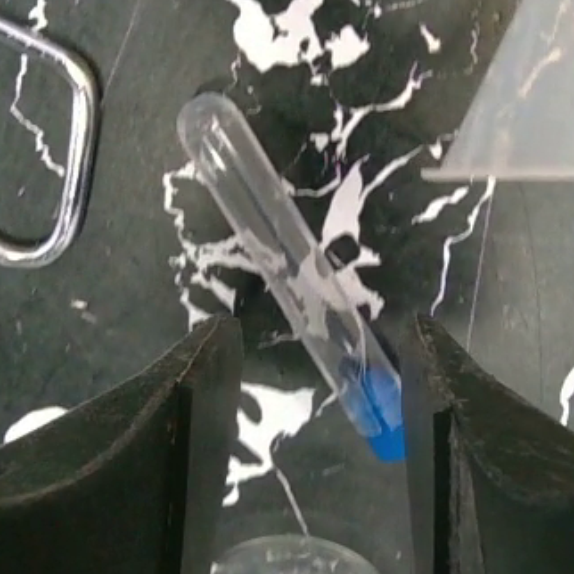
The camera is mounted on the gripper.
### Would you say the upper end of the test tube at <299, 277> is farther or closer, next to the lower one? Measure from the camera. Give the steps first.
Ends: upper <193, 99>; lower <406, 456>
Axis, lower to upper (right, down, forward): (-0.48, -0.78, -0.40)
Result: closer

